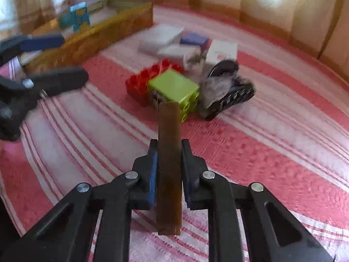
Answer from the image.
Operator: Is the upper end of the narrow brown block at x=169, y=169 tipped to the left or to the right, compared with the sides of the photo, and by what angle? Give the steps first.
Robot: Ends: upper x=170, y=102; lower x=168, y=235
Result: to the right by 1 deg
